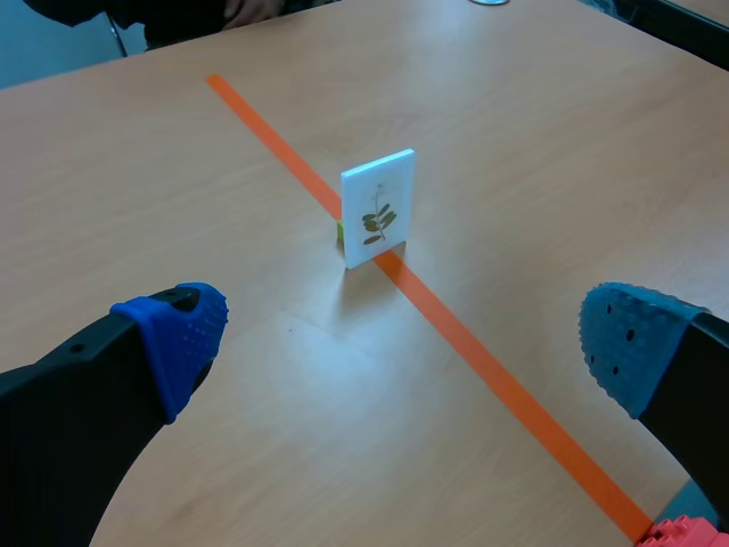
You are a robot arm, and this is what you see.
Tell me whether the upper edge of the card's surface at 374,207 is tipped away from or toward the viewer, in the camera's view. toward
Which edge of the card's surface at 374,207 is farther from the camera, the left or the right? right
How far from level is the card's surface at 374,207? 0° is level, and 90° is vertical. 85 deg
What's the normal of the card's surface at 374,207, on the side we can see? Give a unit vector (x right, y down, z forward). [0.55, 0.65, -0.53]
